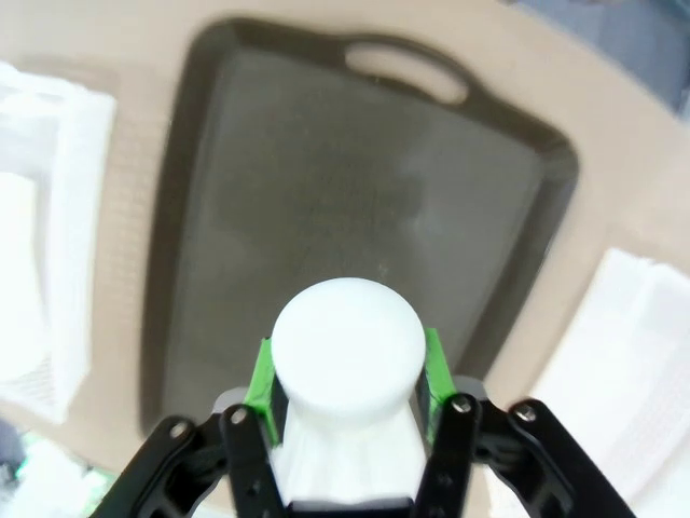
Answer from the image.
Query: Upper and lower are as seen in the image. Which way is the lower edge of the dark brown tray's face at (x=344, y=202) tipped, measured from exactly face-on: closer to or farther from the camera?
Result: farther
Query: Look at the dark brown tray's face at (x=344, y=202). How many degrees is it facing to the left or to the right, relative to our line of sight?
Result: right by 2 deg
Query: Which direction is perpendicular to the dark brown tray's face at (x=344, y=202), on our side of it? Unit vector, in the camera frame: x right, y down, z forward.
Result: (0.03, 0.35, -0.93)
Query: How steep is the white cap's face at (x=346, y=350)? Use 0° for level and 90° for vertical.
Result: 60 deg
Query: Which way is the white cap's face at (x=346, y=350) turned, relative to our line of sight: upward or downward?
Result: up
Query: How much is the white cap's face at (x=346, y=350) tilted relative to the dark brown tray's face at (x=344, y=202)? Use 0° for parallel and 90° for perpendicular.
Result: 61 deg
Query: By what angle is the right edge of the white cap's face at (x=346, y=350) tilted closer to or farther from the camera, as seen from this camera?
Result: farther by 1 deg
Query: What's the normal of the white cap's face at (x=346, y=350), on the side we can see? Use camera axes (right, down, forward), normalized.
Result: (0.02, -0.64, -0.77)
